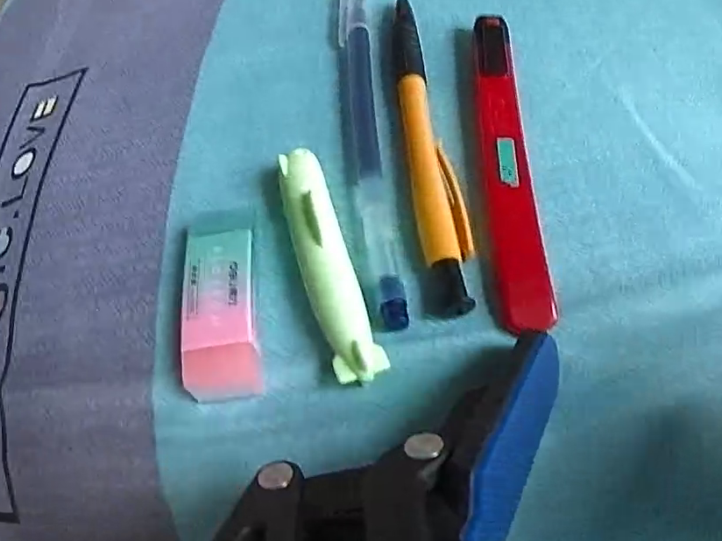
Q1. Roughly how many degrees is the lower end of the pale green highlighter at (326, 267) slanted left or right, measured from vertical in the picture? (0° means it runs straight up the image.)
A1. 18 deg right

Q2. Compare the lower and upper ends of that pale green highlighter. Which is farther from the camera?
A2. upper

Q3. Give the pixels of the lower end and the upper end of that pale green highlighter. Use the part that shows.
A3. (369, 381) and (295, 149)

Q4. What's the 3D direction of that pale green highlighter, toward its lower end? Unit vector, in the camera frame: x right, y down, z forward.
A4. (0.32, 0.85, -0.42)

